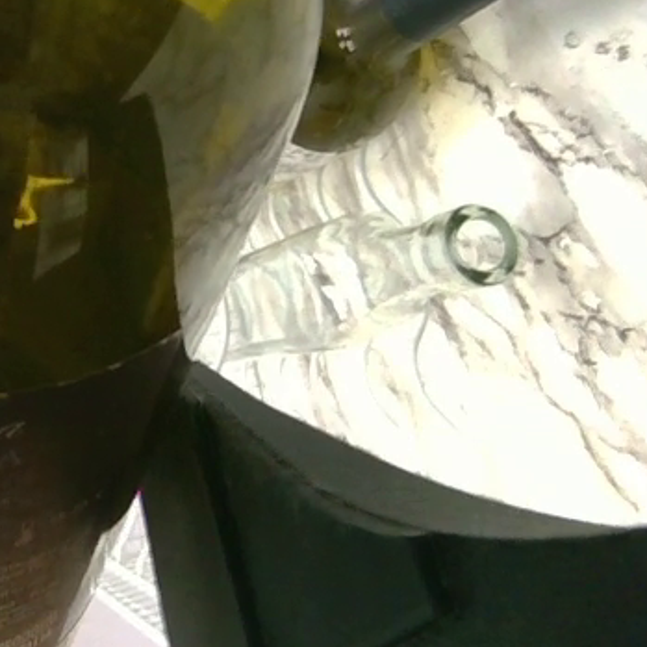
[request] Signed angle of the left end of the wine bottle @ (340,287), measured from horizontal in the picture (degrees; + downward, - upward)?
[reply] 18
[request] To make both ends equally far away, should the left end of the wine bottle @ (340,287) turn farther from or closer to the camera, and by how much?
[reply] turn it closer to the camera by 64 degrees
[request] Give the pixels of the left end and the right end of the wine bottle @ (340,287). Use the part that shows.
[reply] (189,337) and (515,229)
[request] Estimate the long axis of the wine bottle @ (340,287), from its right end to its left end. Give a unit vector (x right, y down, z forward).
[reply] (-0.44, 0.13, 0.89)
